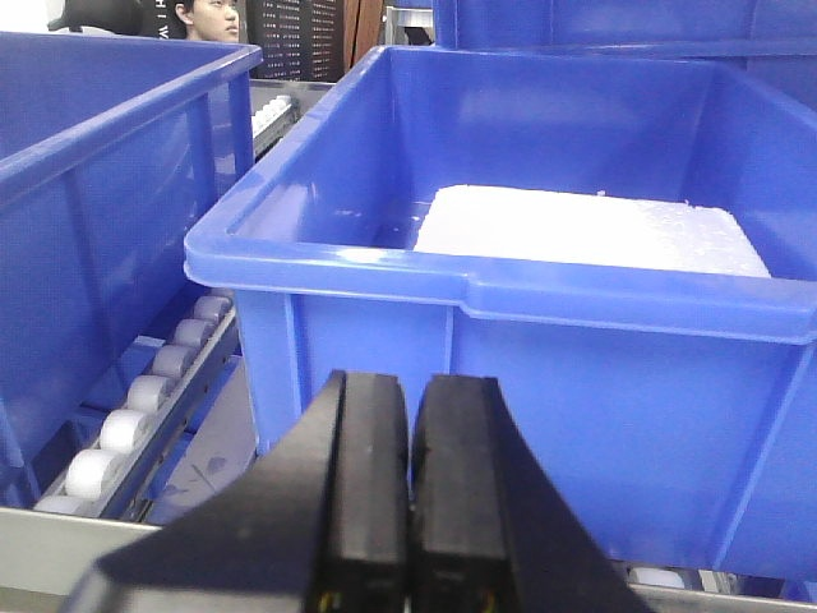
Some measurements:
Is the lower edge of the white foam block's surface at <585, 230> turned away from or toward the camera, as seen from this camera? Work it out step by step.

Normal (right, down, forward): [0.00, -0.85, -0.53]
Result: Toward the camera.

